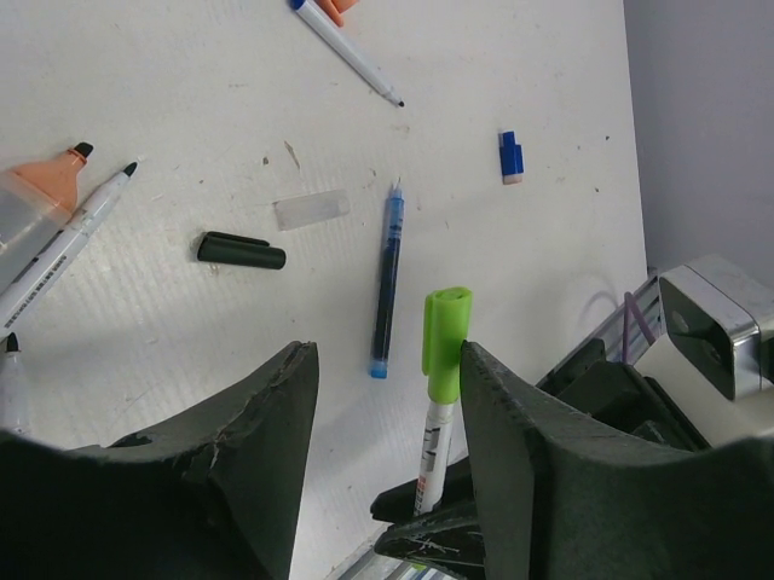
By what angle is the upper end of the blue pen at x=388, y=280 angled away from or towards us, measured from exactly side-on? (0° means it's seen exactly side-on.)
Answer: Away from us by 5°
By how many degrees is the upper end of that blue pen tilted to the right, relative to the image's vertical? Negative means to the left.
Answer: 6
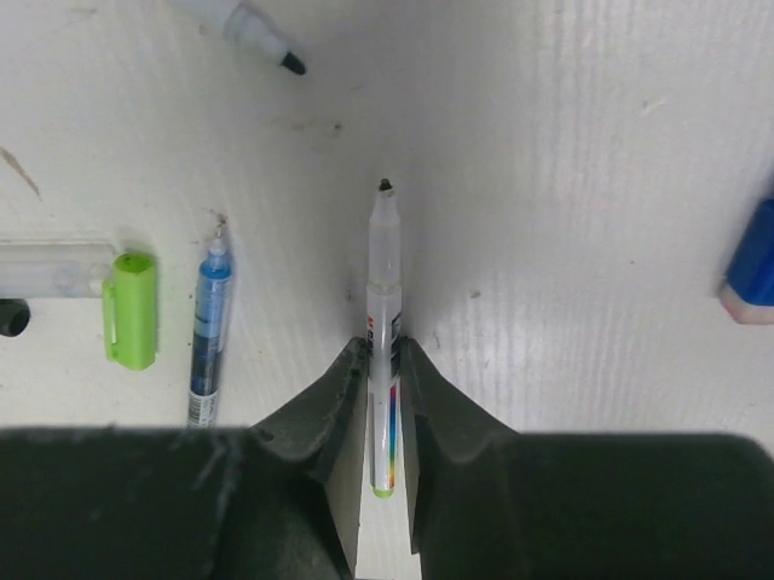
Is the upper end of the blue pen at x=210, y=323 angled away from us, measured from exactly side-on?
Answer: No
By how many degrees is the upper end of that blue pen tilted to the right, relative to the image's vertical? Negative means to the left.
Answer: 6
